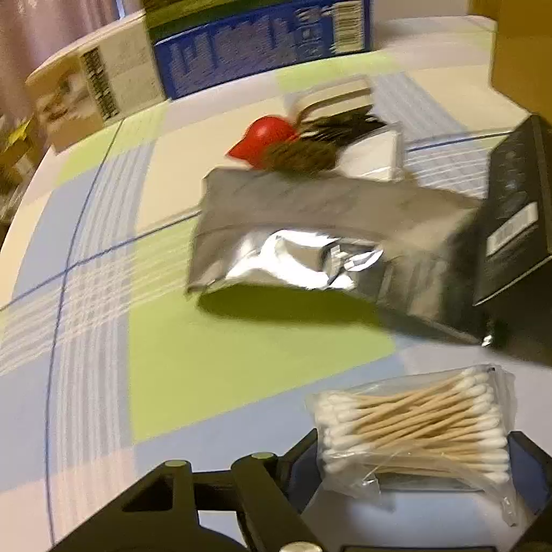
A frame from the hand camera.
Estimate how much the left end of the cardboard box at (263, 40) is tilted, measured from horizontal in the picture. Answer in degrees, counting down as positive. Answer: 14
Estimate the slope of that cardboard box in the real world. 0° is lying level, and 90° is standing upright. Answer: 0°
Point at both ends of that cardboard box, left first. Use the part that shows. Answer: (159, 75) and (372, 21)
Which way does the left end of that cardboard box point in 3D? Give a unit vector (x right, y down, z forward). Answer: x=-0.95, y=0.30, z=0.06
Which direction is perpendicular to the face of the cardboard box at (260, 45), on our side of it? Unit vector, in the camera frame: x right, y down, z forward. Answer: x=0.17, y=0.68, z=-0.71
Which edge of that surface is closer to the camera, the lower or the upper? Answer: Upper
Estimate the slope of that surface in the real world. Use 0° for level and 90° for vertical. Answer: 88°
